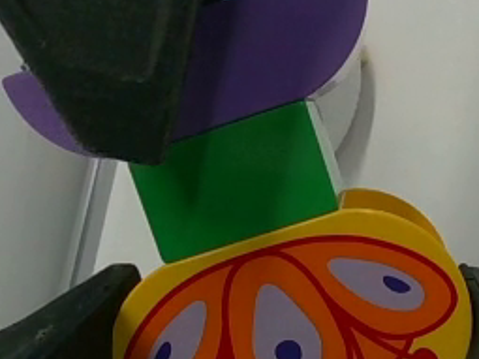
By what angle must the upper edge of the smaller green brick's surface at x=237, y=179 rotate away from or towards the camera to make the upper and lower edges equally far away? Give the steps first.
Normal (right, down, forward): (-0.12, 0.09, -0.99)
Result: Turn it away from the camera by 5 degrees.
